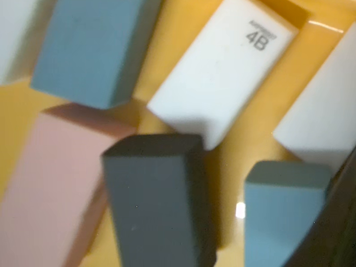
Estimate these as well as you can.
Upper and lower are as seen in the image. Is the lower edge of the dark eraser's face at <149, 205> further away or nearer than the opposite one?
further away
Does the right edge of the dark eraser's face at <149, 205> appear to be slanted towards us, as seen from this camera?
yes
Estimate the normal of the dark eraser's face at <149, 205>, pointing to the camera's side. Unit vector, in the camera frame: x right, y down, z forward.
(-0.53, 0.42, -0.74)
